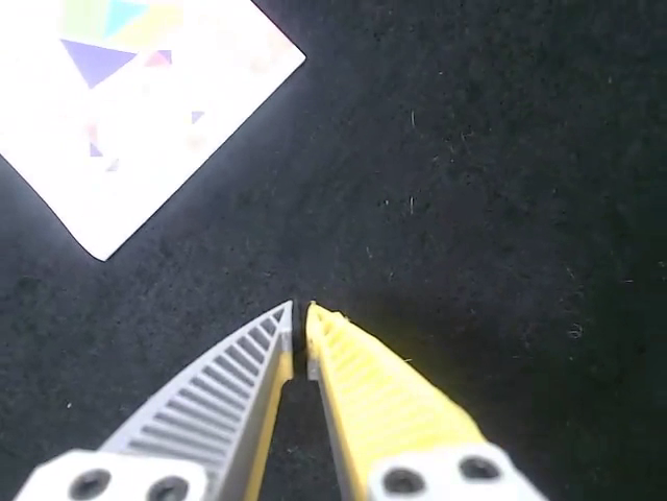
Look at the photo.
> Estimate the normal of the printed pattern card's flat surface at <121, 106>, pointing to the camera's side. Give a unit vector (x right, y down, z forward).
(-0.04, 0.00, -1.00)
